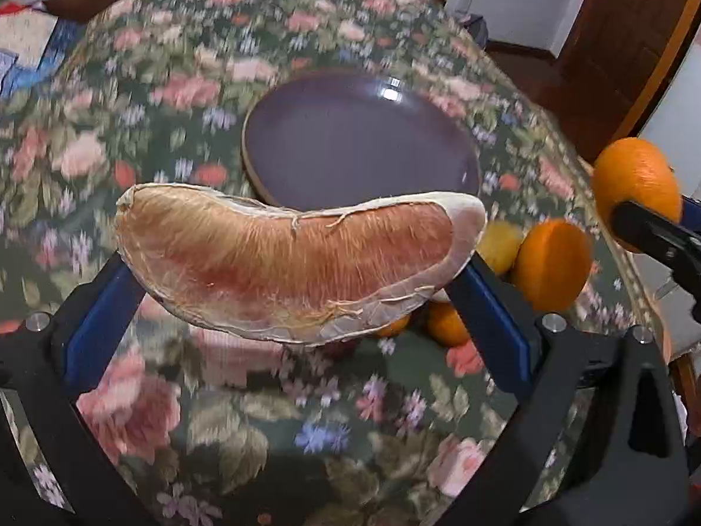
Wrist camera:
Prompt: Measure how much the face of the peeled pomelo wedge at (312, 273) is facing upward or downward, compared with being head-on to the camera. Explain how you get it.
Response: Normal (right, down, forward): [0.15, 0.36, -0.92]
Result: 23 deg down

